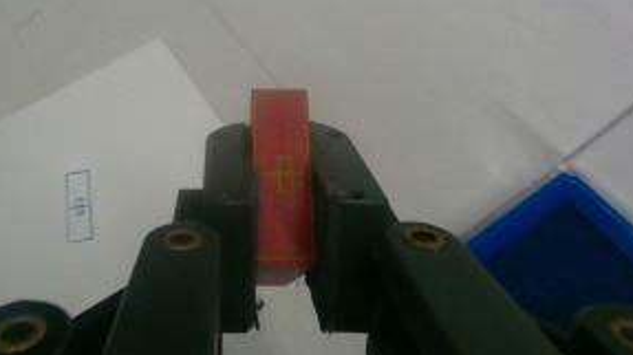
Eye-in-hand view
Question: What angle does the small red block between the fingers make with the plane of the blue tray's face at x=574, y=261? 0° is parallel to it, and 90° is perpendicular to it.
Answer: 5°

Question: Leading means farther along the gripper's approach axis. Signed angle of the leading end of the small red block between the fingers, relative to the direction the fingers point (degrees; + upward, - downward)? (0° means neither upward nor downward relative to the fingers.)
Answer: 48

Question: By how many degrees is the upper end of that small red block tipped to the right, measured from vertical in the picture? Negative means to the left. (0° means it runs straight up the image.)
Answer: -2

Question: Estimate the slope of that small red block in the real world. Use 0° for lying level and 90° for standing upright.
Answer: 7°

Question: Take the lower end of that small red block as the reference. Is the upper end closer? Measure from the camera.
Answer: no

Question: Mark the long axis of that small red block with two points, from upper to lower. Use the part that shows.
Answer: x=280, y=88 and x=286, y=283

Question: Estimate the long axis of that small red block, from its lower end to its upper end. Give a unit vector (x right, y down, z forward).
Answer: [-0.05, -0.95, 0.32]

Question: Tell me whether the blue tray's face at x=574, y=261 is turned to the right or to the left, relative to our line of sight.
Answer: right

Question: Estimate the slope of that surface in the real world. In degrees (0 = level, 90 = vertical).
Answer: 2°

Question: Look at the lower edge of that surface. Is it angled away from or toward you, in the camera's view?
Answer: toward

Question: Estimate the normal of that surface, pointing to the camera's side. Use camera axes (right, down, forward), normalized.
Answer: [0.09, -0.41, -0.91]

